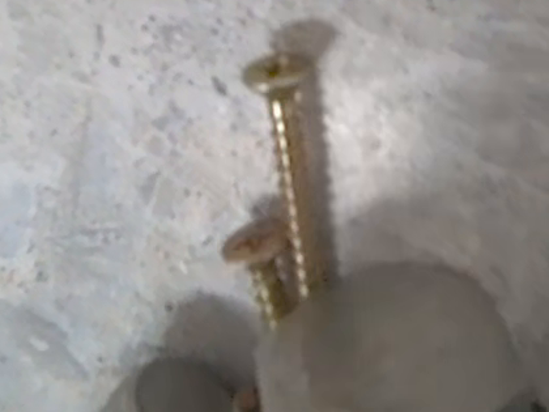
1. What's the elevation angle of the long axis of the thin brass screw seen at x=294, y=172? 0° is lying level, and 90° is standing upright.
1 deg
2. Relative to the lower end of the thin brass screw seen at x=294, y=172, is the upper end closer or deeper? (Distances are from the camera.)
Closer
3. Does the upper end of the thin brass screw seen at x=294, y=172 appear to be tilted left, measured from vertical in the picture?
Yep
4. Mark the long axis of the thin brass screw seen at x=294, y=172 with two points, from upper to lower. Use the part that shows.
x=277, y=52 and x=313, y=300
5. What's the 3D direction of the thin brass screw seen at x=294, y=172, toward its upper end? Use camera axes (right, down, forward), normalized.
[-0.16, -0.89, -0.43]
